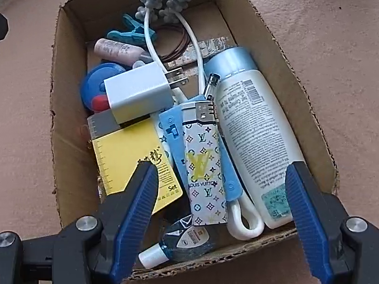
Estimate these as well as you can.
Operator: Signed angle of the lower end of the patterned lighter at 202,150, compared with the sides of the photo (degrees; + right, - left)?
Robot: 4
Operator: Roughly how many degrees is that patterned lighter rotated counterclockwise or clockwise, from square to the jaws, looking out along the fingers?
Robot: counterclockwise by 6 degrees
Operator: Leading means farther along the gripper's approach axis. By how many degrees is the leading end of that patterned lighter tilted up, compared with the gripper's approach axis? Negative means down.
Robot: 55
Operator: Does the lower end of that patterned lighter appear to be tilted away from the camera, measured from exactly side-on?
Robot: nope
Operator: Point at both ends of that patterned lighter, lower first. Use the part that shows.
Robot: 208,224 and 197,75
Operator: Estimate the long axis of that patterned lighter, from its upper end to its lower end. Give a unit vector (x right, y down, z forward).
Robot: [0.06, 0.98, -0.18]
